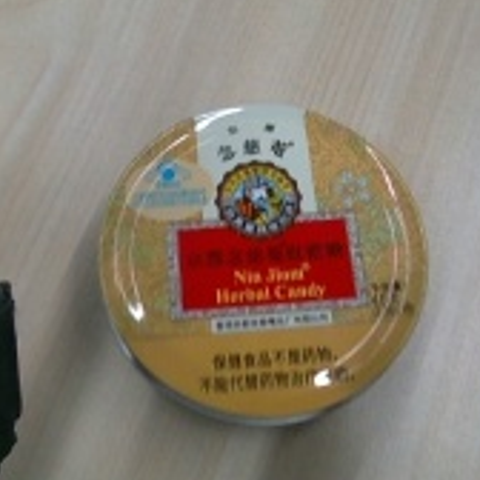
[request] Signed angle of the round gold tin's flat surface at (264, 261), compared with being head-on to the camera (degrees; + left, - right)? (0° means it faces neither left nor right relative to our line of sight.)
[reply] -5
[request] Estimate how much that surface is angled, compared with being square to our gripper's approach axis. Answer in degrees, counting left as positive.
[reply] 0
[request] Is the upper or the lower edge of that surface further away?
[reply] Upper.
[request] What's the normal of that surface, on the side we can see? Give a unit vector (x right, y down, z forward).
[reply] x=0.05, y=-0.34, z=-0.94
